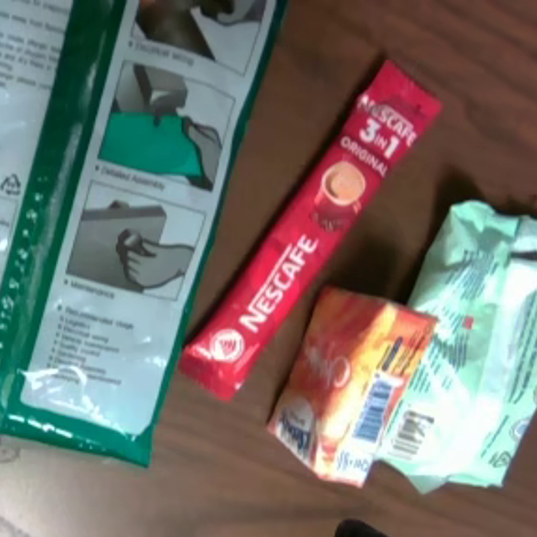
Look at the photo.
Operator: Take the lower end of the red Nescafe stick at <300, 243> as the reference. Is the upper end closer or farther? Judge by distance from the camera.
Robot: farther
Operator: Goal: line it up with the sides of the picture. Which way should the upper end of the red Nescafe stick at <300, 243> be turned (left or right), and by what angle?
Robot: turn it left by 35 degrees
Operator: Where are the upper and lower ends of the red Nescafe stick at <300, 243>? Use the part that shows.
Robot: <416, 75> and <202, 386>
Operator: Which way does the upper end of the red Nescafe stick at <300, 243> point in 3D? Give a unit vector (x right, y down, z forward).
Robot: x=0.54, y=-0.83, z=0.10
